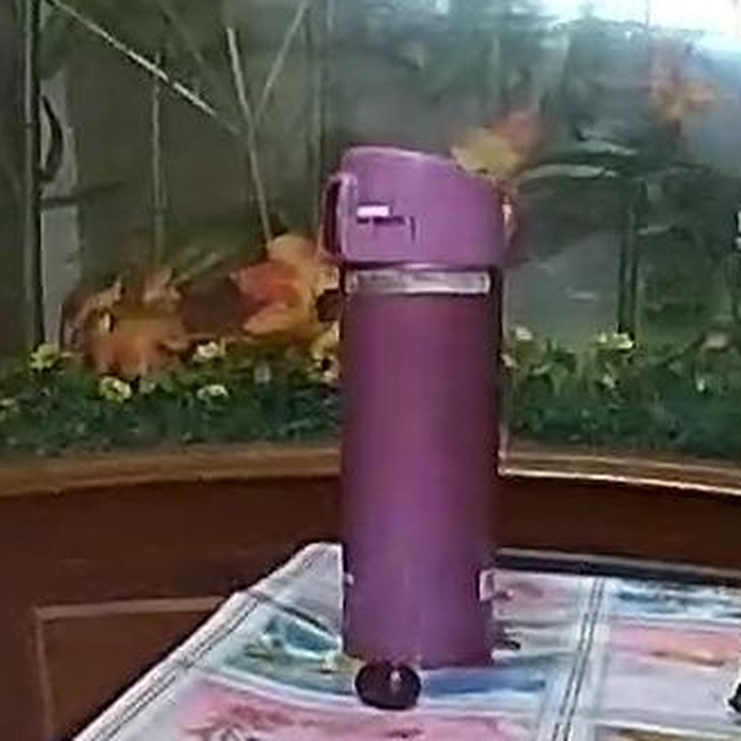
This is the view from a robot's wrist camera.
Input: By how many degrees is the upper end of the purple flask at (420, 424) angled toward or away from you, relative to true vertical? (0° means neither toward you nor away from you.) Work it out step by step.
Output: Ends: upper (425, 147); lower (416, 708)
Axis, lower to upper (right, down, forward): [0.00, -1.00, -0.06]
Up: [0.05, -0.99, -0.11]
Result: away from me by 3°
